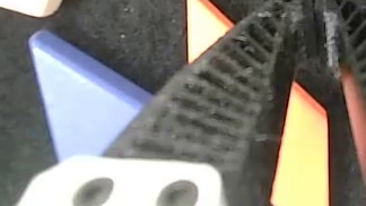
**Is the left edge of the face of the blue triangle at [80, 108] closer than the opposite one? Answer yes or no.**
No.

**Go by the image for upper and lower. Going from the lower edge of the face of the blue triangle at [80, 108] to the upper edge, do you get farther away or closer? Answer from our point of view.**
Closer.

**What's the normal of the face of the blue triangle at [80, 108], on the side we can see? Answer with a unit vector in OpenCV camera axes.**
(-0.15, 0.33, -0.93)

